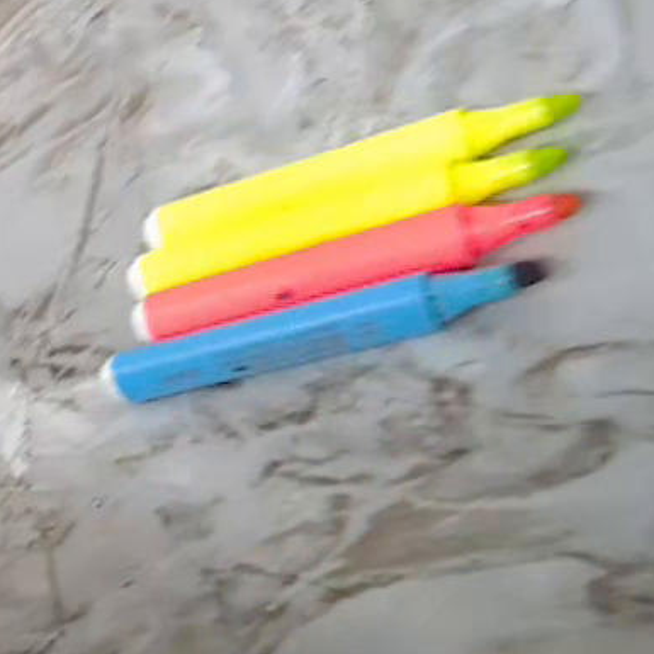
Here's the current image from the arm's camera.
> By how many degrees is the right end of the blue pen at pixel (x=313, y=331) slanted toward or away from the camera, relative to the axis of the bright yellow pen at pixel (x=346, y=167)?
0°
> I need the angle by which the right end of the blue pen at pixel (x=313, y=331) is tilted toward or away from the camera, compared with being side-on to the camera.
toward by 21°
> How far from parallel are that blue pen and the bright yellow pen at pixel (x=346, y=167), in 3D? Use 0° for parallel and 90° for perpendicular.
2°
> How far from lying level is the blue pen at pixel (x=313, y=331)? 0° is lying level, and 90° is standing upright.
1°
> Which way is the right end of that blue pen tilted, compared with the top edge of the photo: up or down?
up
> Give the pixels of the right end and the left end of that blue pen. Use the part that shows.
(x=542, y=273) and (x=108, y=384)
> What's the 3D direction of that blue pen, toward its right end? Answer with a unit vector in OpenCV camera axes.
[0.91, -0.22, -0.34]
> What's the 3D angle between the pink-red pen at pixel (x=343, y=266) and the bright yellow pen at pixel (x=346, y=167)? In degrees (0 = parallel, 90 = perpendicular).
1°
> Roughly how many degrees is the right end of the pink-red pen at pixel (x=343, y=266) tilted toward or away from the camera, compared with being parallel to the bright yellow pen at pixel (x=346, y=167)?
0°
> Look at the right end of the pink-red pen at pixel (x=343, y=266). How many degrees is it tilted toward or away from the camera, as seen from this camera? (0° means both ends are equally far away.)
toward by 20°
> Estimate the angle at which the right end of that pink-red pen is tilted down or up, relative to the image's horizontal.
up by 15°
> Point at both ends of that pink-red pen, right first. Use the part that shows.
(x=580, y=202) and (x=133, y=323)
